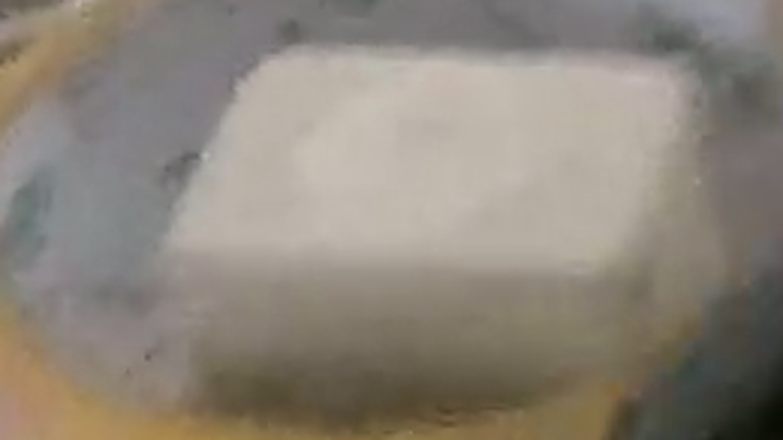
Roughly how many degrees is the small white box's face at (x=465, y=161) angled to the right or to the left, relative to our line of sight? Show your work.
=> Normal (right, down, forward): x=-0.11, y=-0.69, z=-0.72
Result: Left by 6°
